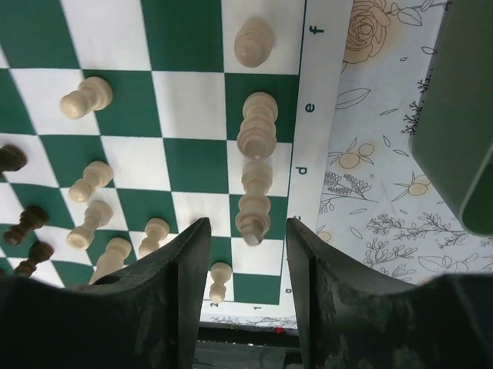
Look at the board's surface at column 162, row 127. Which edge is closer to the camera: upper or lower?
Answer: Upper.
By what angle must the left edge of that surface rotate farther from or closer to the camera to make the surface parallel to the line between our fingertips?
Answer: Turn it 4° closer to the camera.
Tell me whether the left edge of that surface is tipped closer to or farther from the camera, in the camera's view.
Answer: Farther.
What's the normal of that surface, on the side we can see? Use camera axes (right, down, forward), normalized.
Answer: x=-0.08, y=0.55, z=-0.83
